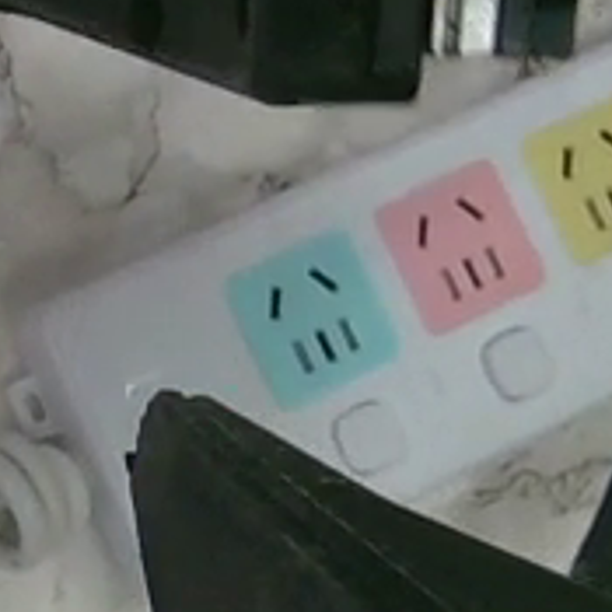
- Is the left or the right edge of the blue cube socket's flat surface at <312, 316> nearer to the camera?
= The left edge
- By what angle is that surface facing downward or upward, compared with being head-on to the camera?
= Upward by 5°
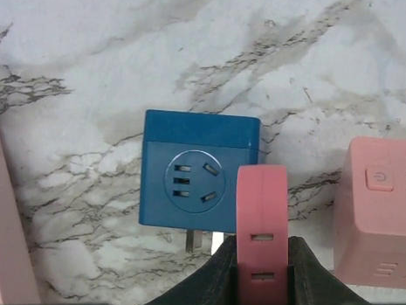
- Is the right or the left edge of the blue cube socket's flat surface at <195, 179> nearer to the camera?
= The right edge
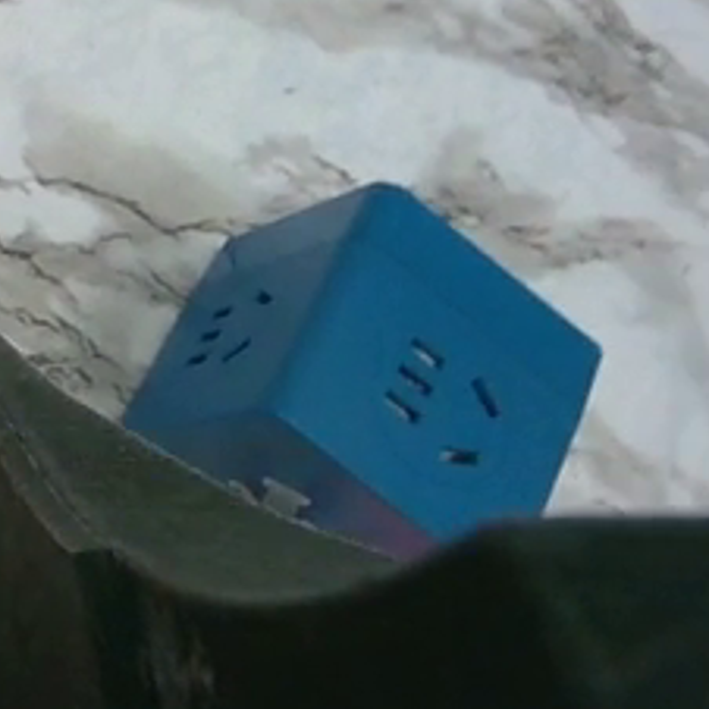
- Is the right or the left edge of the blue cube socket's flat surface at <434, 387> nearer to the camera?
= The left edge
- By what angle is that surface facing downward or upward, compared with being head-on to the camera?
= Upward by 12°
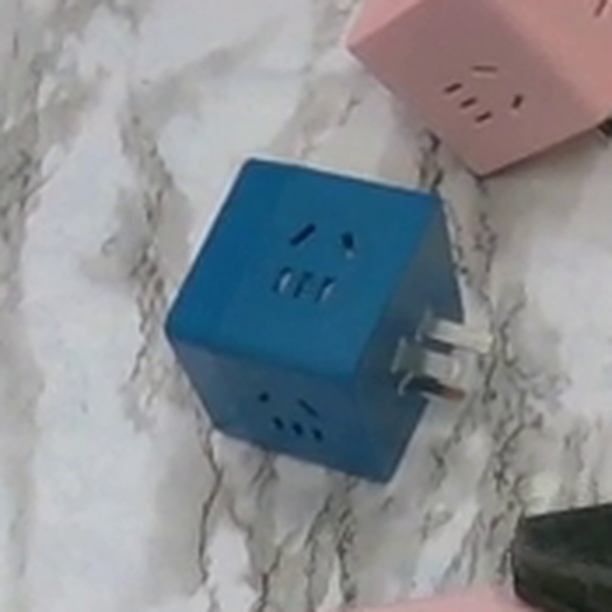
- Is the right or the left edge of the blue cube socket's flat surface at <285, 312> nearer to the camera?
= The right edge
